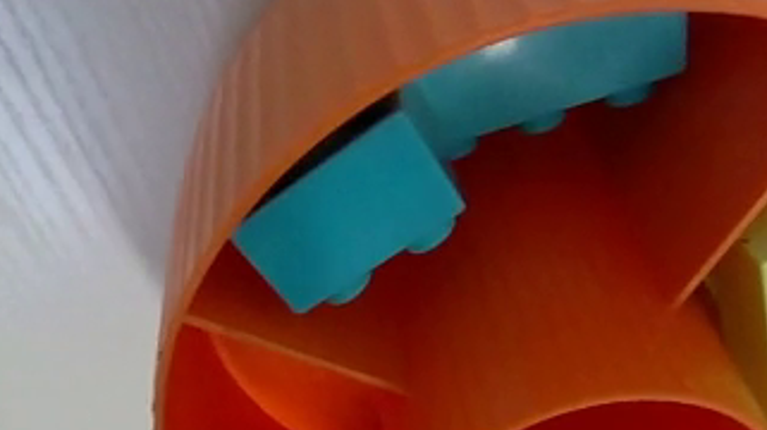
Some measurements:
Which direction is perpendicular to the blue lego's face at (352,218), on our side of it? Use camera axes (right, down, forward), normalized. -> [0.12, 0.44, -0.89]
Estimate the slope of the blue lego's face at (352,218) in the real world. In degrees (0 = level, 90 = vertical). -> 1 deg
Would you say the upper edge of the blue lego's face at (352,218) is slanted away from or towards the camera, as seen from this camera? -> towards
